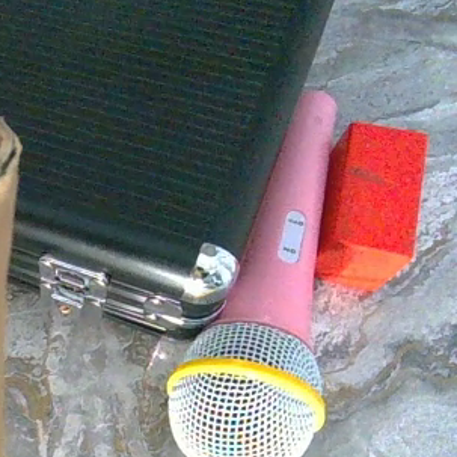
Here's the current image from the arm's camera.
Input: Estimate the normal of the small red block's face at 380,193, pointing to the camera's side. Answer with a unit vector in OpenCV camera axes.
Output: [0.26, -0.48, -0.84]
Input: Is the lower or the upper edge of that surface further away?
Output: the upper edge
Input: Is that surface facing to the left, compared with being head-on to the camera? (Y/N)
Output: N
